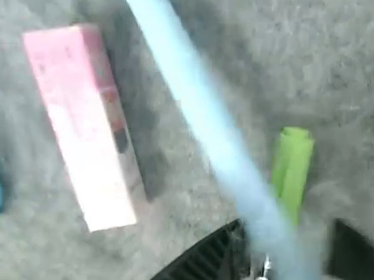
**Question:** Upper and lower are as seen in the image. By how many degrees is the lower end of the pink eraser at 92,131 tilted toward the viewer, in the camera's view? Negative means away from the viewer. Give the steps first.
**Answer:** Ends: lower 120,227; upper 62,26
Axis, upper to lower (right, down, forward): (0.19, 0.96, 0.19)
Result: -8

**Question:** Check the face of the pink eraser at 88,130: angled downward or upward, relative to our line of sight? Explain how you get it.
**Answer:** Normal (right, down, forward): (-0.23, 0.23, -0.94)
Result: Down.

